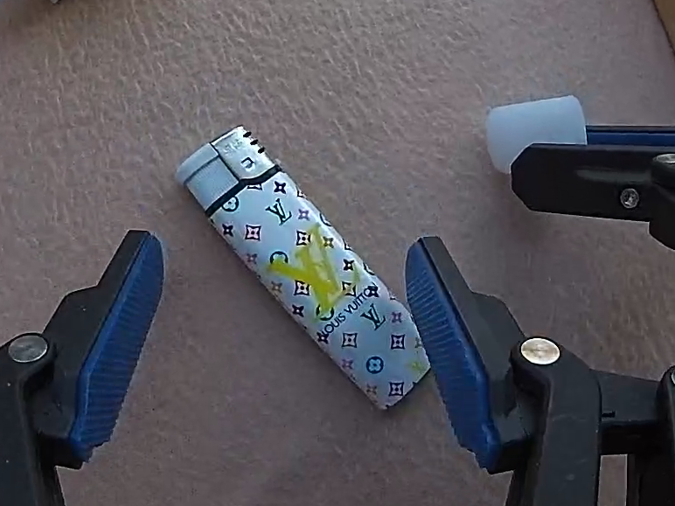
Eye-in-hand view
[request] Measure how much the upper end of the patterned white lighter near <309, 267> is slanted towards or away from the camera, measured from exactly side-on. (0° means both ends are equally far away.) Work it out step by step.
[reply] Ends: upper <207, 142>; lower <414, 388>
Axis, lower to upper (right, down, forward): x=-0.64, y=-0.77, z=-0.06
Result: towards the camera by 3°
